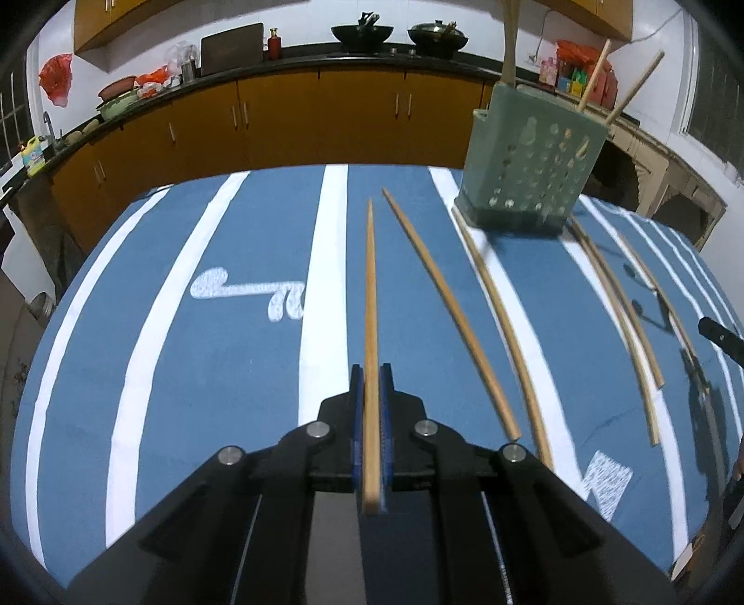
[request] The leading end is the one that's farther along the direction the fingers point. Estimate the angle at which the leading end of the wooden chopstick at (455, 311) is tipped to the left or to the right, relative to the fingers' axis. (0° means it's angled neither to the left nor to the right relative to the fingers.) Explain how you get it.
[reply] Ends: upper (383, 188); lower (516, 439)
Axis, lower to upper (right, down, forward): x=-0.25, y=-0.74, z=0.62
Fingers: x=-0.01, y=-0.26, z=0.97
Result: Left by 17 degrees.
